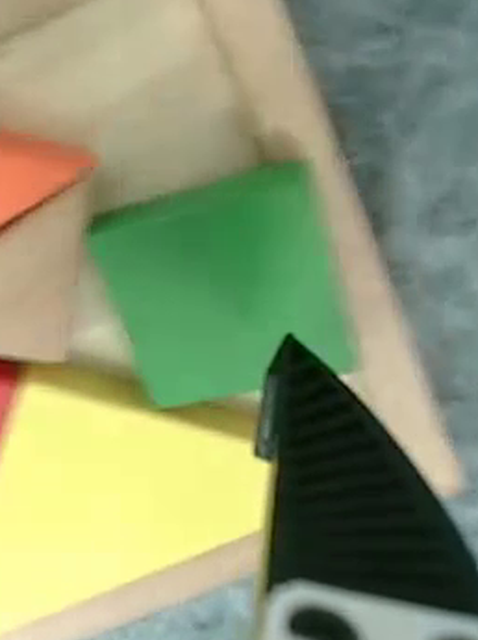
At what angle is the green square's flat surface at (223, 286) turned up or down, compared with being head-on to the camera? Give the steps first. Normal (right, down, forward): (0.15, 0.55, -0.82)
Result: 32 degrees down
